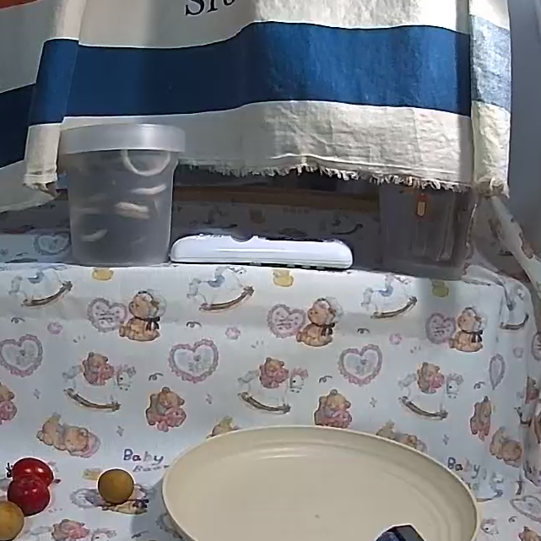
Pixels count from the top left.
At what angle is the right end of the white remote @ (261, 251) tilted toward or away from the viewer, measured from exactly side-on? 0°
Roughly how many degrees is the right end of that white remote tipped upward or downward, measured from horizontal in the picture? 3° down
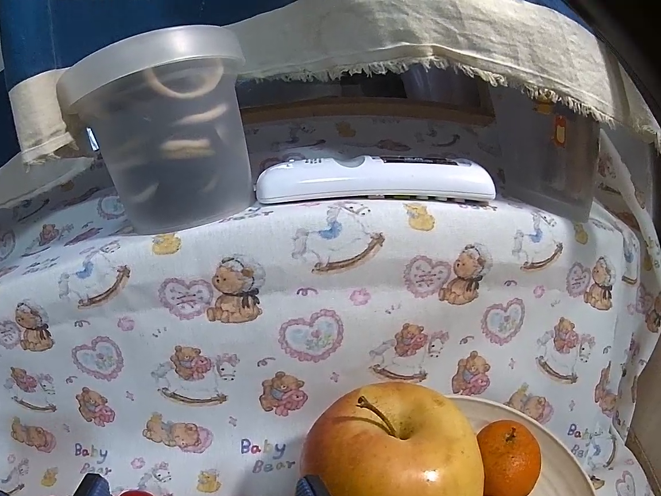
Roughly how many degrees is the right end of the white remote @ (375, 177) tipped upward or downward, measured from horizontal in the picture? 1° down
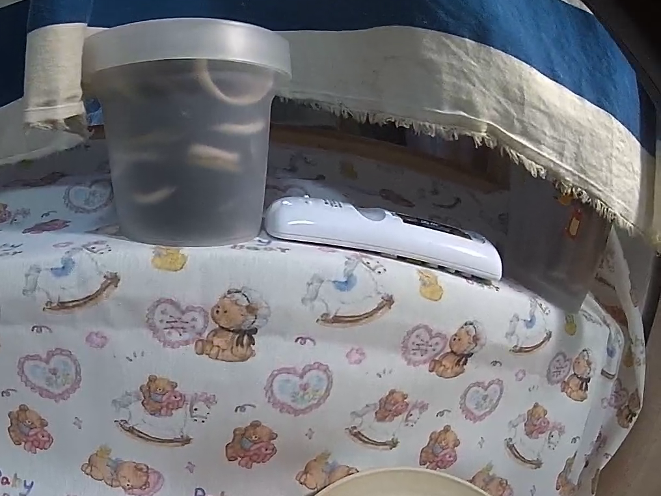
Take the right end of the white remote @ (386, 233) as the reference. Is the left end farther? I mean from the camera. no
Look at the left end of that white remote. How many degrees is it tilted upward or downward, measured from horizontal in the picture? 13° up
